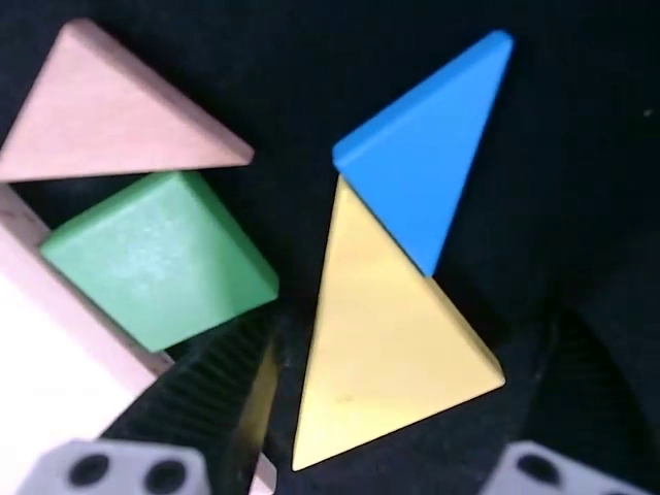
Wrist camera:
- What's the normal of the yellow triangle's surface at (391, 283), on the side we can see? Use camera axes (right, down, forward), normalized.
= [0.00, 0.59, -0.81]
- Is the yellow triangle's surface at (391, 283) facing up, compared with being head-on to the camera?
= no
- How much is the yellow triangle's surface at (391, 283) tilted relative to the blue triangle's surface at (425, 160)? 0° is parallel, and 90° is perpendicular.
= 2°
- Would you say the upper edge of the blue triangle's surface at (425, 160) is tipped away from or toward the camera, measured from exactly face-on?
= toward
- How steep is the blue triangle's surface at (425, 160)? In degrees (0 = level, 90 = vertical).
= 1°
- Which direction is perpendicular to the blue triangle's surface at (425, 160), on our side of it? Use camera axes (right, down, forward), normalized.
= [0.04, 0.60, -0.80]
